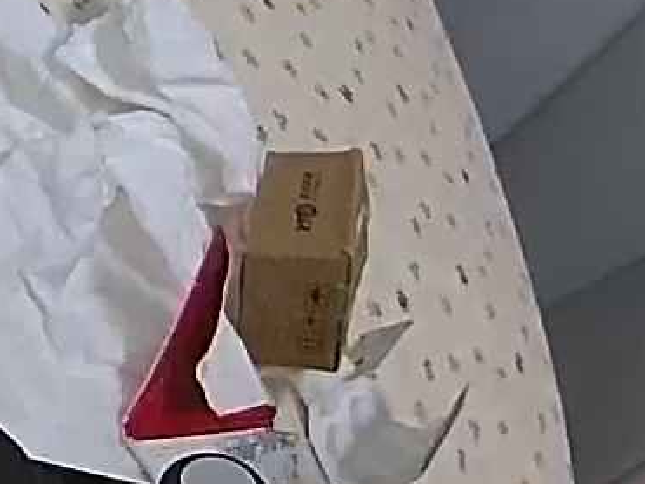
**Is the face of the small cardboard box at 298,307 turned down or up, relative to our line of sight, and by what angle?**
37° down.

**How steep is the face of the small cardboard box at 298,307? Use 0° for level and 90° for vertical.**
87°.

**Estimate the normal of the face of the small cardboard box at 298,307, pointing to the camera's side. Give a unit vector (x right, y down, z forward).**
x=-0.04, y=0.56, z=-0.83

